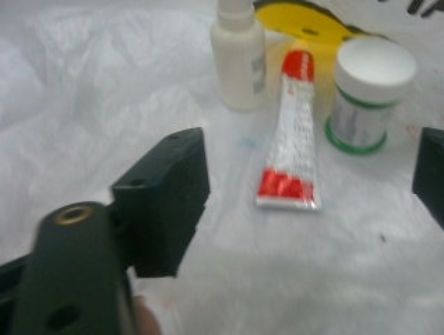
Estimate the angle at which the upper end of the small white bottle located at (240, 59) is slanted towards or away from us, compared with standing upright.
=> 14 deg away
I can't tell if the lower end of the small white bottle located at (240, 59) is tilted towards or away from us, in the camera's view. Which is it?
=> away
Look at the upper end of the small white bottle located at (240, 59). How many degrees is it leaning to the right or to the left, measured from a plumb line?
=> 1 deg right
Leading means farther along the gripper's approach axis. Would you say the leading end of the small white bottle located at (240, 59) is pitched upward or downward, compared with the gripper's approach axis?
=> down
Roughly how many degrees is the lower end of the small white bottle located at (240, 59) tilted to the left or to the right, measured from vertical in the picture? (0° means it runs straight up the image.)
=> 5 deg right
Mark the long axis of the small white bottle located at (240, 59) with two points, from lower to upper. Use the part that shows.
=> (245, 111) and (235, 0)
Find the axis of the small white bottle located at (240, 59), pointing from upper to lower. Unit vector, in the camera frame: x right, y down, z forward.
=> [0.12, 0.73, 0.67]
